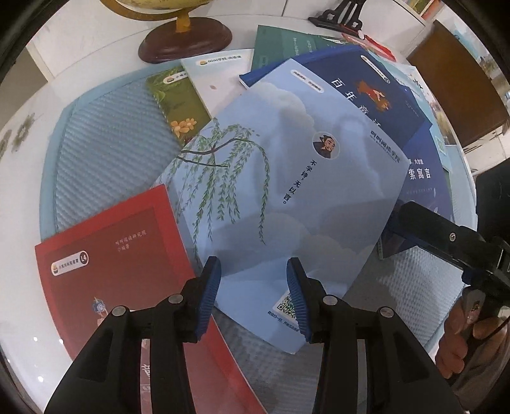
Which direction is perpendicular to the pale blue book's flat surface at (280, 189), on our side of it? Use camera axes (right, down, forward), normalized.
(0.09, -0.11, -0.99)
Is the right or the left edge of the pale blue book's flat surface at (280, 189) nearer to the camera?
left
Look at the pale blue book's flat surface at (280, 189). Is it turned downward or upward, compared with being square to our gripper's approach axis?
up
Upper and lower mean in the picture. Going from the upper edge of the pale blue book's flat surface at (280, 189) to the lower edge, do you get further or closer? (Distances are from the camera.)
closer
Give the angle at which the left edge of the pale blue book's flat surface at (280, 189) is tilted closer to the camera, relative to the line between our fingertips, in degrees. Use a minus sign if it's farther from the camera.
4
